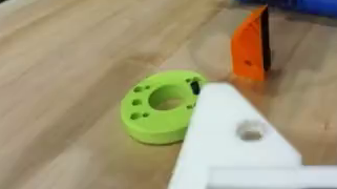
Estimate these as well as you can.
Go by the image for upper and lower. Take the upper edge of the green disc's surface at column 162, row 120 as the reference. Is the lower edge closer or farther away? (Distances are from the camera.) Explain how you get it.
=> Normal (right, down, forward): x=-0.18, y=-0.74, z=-0.65
Result: Closer.
